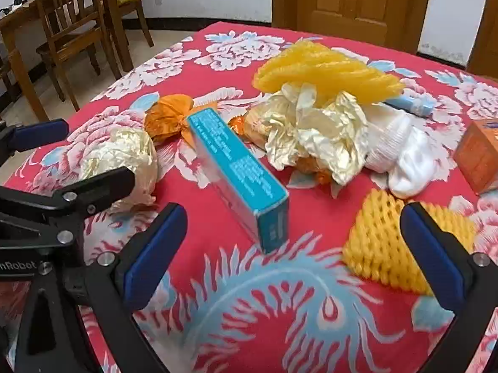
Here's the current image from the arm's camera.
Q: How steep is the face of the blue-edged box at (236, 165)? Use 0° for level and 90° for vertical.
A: 2 degrees
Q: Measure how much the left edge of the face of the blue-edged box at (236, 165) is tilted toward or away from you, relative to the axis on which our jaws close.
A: 0 degrees
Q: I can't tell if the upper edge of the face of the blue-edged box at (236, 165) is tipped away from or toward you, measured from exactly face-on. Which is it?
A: Away
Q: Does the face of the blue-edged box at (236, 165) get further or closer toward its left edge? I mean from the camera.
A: Further
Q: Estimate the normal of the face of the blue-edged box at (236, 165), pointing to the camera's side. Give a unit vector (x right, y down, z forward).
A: [-0.13, -0.58, -0.80]
